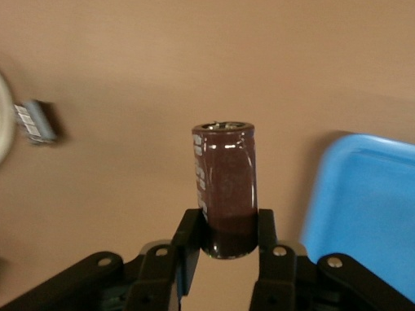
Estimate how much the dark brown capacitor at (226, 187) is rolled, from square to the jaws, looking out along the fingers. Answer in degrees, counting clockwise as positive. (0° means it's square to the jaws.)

-3

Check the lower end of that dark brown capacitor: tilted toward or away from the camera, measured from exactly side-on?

Away from the camera

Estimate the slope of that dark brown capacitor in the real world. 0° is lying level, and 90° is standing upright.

7°

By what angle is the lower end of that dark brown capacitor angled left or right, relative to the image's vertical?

Right by 5°

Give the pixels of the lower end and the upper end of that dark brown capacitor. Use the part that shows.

(232, 258) and (220, 121)

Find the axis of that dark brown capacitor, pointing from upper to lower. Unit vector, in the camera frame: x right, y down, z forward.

[0.10, 0.95, 0.29]

